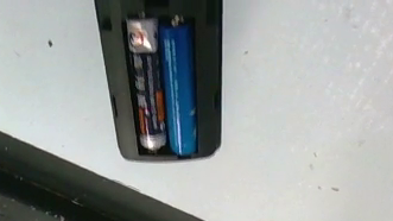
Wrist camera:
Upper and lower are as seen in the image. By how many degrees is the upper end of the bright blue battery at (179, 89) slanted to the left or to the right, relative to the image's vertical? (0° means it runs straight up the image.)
Left by 5°.

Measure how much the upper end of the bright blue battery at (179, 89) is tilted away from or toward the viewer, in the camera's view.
Toward by 21°.

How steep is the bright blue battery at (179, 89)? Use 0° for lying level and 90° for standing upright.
5°.

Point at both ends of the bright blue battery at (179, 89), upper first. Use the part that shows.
(172, 16) and (185, 156)

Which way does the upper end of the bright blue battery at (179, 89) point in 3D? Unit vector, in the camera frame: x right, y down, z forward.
[-0.06, -0.92, -0.40]

